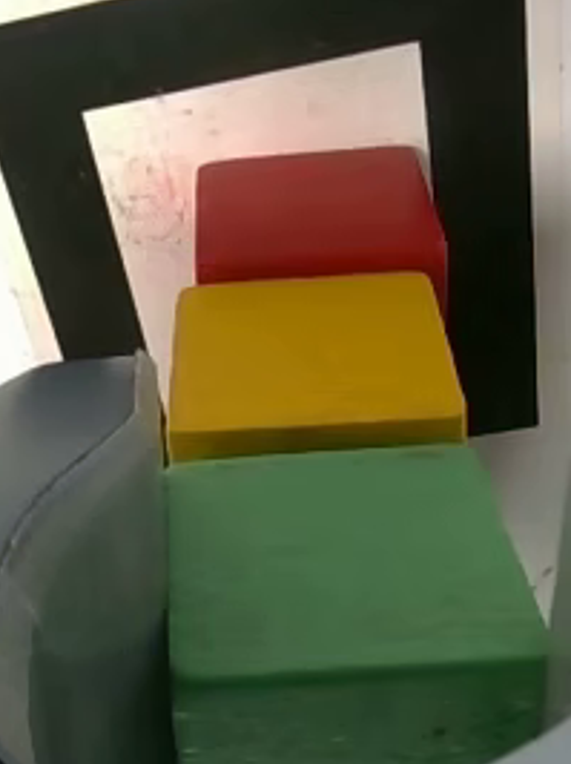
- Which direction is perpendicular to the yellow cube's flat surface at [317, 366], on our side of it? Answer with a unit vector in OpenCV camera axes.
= [-0.03, -0.84, -0.55]
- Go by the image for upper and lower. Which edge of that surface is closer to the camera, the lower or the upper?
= Lower
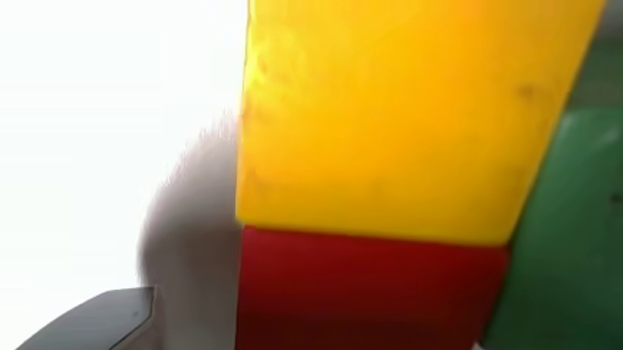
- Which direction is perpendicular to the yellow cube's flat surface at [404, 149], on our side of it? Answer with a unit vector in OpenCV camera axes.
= [0.00, 0.35, -0.94]
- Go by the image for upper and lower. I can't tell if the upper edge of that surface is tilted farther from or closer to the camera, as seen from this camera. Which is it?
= Closer
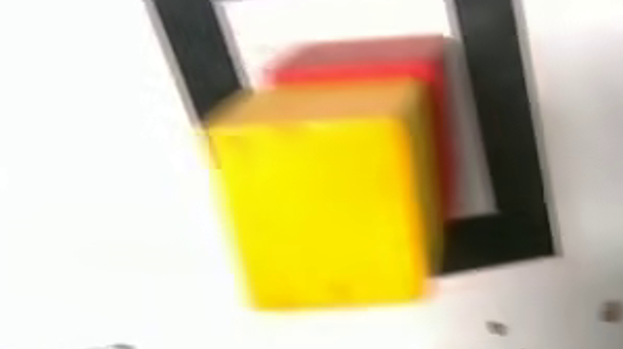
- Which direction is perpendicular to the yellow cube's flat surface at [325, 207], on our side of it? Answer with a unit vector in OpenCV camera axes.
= [-0.23, 0.27, -0.94]
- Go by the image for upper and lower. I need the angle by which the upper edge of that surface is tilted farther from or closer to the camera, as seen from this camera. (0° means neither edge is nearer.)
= 18° closer
